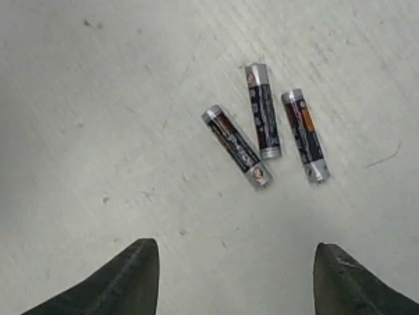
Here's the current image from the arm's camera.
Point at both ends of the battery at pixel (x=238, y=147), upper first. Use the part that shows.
(x=209, y=109) and (x=267, y=185)
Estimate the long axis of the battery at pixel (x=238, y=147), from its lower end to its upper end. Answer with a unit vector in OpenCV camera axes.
(-0.60, -0.80, 0.08)
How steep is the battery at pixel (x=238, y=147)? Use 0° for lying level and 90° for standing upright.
1 deg.
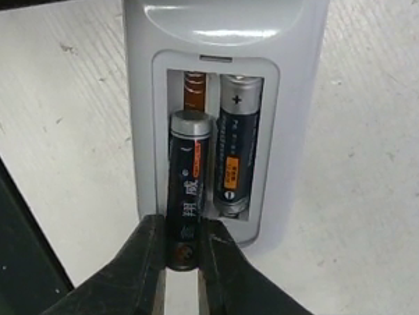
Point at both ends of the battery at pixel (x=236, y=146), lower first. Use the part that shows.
(x=230, y=217) and (x=242, y=76)
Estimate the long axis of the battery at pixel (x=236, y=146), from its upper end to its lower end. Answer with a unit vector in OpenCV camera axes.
(-0.04, 0.80, 0.59)
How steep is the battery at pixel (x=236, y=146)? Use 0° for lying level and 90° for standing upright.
25 deg.
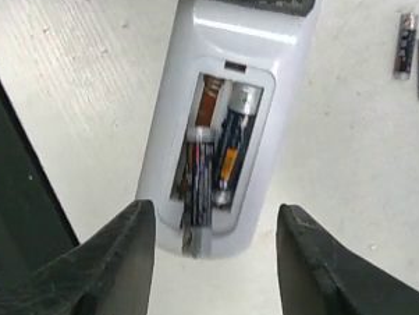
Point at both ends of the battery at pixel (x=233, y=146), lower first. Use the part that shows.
(x=219, y=207) and (x=248, y=84)
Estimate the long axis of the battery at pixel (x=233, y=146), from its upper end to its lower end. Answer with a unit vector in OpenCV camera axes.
(-0.22, 0.93, 0.29)
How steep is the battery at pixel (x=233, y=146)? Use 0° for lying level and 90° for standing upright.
2 deg.
